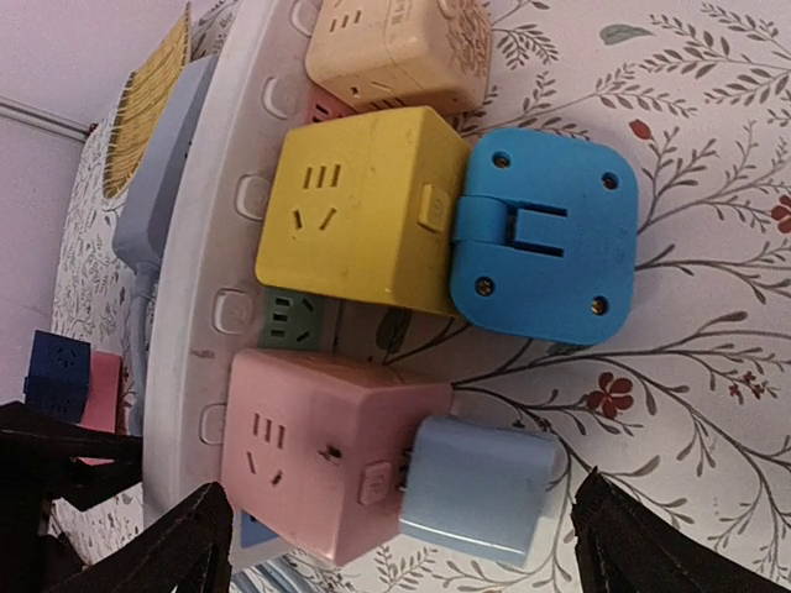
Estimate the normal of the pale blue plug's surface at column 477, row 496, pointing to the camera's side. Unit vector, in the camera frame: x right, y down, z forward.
[-0.38, -0.13, -0.91]
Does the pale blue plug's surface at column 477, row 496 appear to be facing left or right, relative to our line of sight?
left
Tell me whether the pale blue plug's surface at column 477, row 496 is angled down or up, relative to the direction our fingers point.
up
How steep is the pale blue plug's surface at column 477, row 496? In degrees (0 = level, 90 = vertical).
11 degrees
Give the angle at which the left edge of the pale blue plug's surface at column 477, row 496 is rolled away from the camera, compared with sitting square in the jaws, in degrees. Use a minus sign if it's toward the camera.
22
